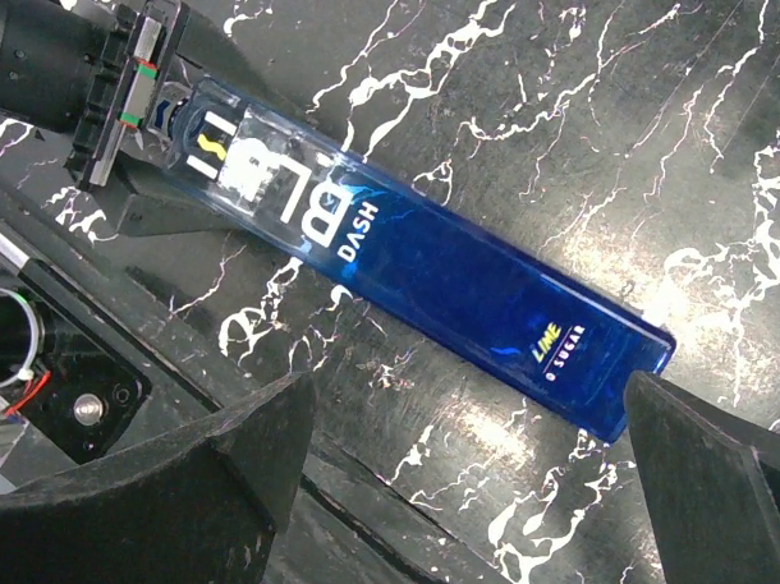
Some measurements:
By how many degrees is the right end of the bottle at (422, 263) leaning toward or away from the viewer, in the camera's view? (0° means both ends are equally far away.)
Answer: Toward the viewer by 18 degrees.
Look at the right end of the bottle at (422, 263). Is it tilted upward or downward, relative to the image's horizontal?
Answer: Downward.
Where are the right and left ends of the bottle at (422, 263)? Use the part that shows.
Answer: (645, 399) and (173, 111)
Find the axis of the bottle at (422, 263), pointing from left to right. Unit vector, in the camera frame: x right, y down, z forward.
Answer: x=0.81, y=0.51, z=-0.27
